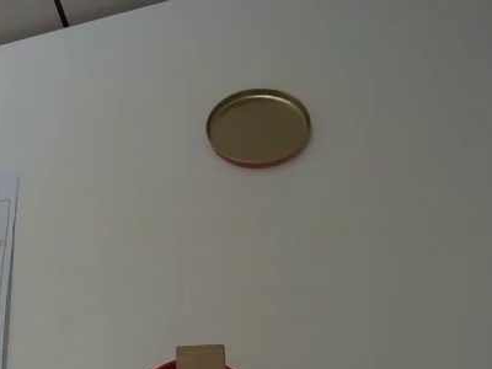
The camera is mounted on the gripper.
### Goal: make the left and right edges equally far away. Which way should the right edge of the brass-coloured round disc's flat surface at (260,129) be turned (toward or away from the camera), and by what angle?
Turn it 2° away from the camera

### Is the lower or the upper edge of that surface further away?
Upper

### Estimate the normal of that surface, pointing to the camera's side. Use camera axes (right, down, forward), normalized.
(-0.04, -0.62, -0.78)

